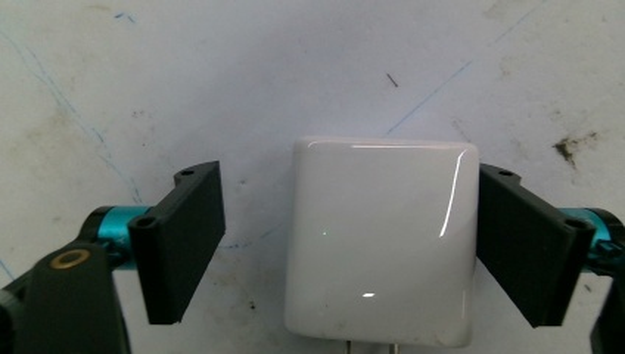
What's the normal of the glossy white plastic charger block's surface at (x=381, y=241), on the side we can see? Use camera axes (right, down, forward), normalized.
(-0.04, -0.08, -1.00)

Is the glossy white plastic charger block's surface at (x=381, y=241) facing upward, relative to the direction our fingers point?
Yes.

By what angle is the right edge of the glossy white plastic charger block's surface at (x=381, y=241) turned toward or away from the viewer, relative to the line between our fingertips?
Toward the viewer by 2 degrees.

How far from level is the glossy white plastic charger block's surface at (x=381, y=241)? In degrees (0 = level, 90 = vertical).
3 degrees.

